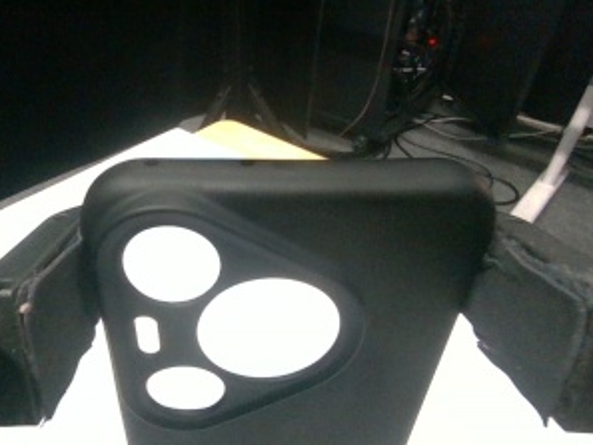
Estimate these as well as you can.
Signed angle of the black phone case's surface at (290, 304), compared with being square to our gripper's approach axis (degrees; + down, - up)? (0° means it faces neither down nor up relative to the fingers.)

5

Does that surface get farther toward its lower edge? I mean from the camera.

yep

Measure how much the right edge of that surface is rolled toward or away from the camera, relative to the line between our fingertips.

away from the camera by 1°

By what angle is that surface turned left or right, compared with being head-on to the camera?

right by 9°

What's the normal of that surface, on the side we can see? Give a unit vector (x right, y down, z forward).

(0.15, 0.43, -0.89)

